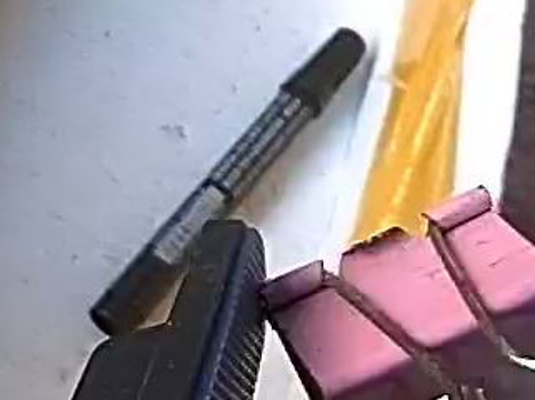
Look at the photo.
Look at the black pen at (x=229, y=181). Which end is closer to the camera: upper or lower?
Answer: the lower end
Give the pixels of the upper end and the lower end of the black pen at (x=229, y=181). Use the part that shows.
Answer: (x=358, y=35) and (x=99, y=327)
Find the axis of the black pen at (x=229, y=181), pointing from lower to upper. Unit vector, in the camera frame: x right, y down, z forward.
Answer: x=0.55, y=-0.66, z=0.51
